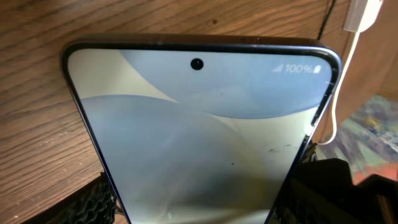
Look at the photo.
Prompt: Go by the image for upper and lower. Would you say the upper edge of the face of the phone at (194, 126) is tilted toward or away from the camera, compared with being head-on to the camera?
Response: Toward the camera.

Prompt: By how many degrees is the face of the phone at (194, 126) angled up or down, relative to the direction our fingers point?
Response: 6 deg down.

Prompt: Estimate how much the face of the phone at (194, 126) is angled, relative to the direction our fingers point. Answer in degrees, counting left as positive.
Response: 0

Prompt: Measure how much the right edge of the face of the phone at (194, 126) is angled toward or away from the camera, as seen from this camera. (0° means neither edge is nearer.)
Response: 2 deg toward the camera.

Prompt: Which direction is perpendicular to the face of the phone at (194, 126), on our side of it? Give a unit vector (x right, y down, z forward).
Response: (-0.01, 0.54, -0.84)

